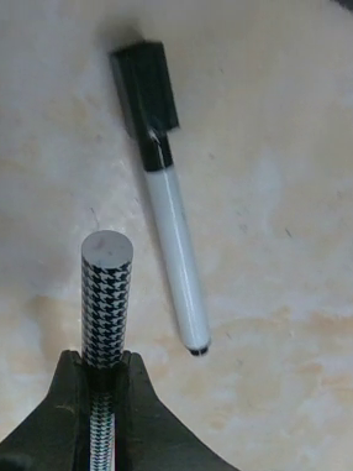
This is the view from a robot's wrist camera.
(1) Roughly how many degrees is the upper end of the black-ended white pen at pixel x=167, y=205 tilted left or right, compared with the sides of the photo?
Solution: left by 12 degrees
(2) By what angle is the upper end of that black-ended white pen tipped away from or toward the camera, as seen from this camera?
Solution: toward the camera by 29 degrees
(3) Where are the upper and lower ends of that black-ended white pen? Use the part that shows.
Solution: x=134, y=43 and x=198, y=356
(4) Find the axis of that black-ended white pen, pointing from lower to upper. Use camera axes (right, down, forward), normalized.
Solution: (-0.18, -0.85, -0.50)
